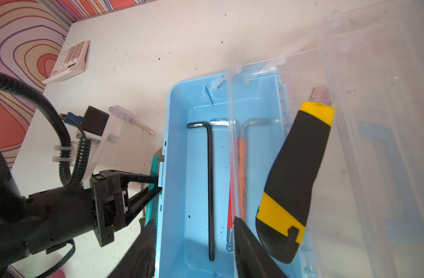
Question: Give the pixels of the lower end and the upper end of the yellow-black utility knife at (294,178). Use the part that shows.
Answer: (269,255) and (317,102)

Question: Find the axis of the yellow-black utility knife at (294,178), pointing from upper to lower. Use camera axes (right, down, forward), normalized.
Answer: x=-0.40, y=0.89, z=-0.21

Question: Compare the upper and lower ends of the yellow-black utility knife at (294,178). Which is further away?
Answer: Upper.

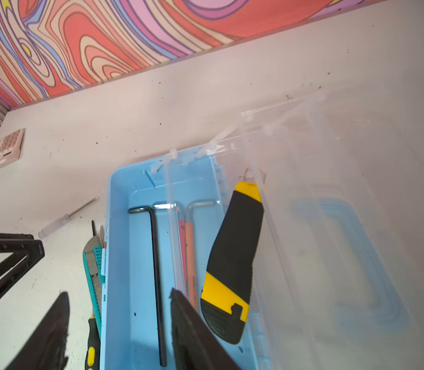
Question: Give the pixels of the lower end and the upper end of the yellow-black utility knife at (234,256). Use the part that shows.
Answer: (216,336) and (250,182)

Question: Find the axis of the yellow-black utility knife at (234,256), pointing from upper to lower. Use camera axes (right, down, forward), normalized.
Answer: x=-0.24, y=0.86, z=-0.45

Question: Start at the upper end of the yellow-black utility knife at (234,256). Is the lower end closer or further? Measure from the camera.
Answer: Closer.

